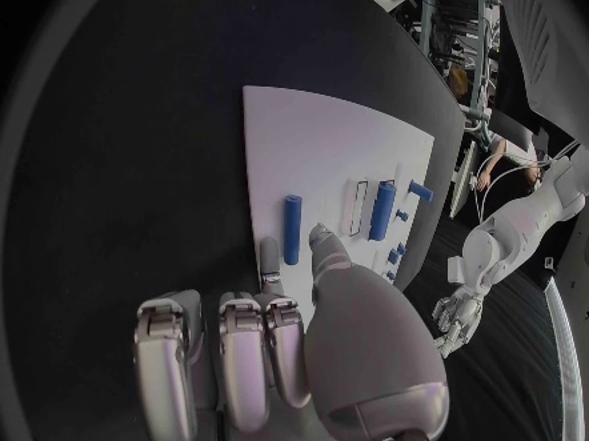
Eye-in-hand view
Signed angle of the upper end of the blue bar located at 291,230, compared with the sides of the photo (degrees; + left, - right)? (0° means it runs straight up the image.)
-3
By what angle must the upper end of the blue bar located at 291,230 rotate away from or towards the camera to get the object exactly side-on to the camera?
Turn it 29 degrees away from the camera
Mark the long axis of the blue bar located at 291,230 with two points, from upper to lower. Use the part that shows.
293,195 and 290,264
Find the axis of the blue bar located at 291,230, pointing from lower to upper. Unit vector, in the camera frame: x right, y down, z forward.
[0.06, -0.90, -0.44]
